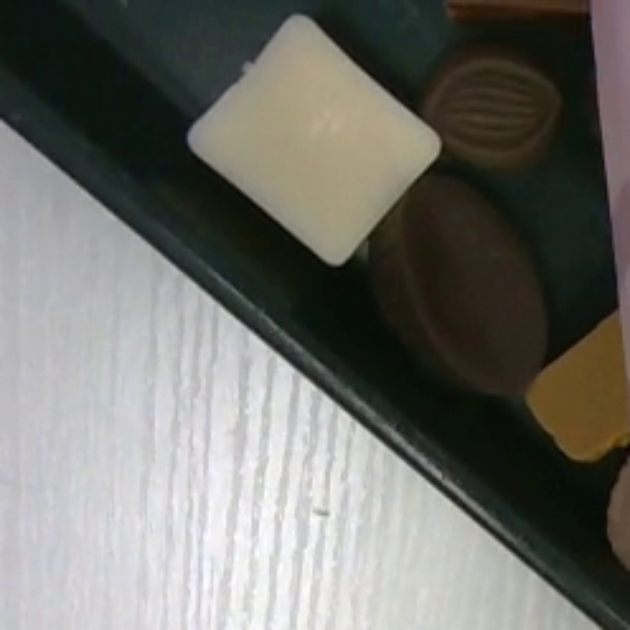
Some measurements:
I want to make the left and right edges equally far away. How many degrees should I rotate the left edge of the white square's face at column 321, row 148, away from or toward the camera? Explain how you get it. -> Normal (right, down, forward): x=-0.10, y=0.15, z=-0.98
Result: Turn it 5° toward the camera
